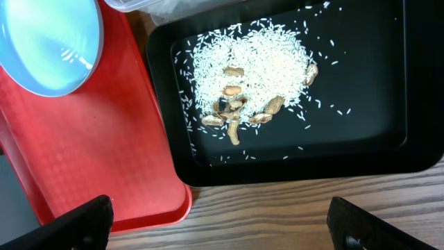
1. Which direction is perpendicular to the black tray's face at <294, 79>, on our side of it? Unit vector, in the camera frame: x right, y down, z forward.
[-0.22, 0.24, -0.95]
